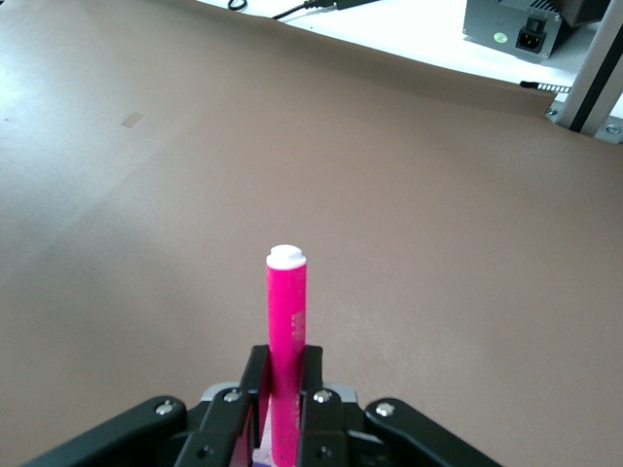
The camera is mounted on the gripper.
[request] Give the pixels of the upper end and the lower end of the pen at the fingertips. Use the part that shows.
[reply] (286, 245) and (286, 466)
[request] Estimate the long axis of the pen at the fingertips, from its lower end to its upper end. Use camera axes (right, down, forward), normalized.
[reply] x=0.02, y=-0.94, z=-0.33
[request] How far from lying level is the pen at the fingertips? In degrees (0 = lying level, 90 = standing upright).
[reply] 51°.
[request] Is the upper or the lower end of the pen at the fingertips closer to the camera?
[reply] Upper.
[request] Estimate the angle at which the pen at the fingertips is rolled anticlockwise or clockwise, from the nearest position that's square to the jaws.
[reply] 2° clockwise.
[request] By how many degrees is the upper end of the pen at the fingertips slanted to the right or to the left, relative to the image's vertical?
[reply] 0°.
